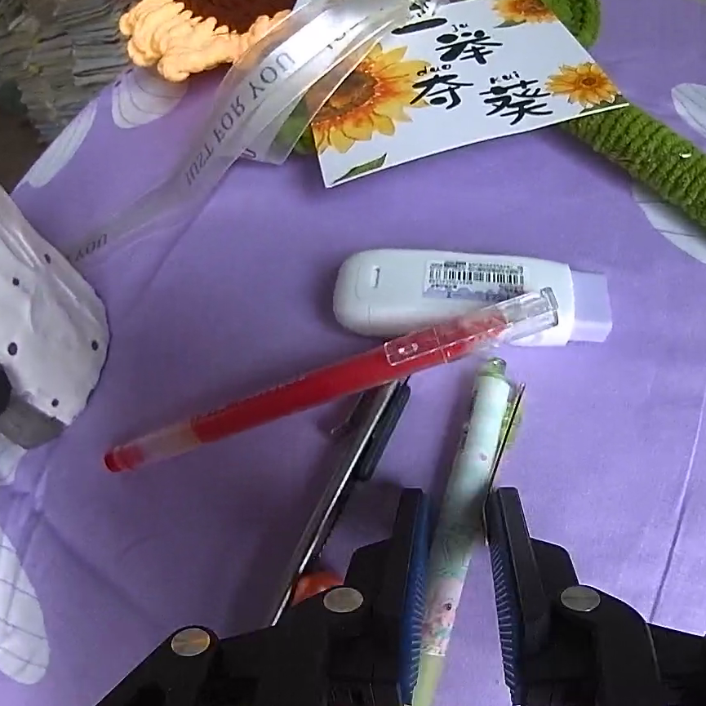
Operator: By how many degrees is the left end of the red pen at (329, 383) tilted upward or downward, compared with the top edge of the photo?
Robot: down by 20 degrees
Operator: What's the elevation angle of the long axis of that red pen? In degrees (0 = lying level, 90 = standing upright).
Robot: 8 degrees
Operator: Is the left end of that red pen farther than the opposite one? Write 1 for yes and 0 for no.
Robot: 1
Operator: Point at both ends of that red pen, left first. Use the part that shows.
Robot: (105, 467) and (557, 304)
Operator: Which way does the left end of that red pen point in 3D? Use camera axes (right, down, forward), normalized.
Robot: (-0.92, 0.33, 0.23)
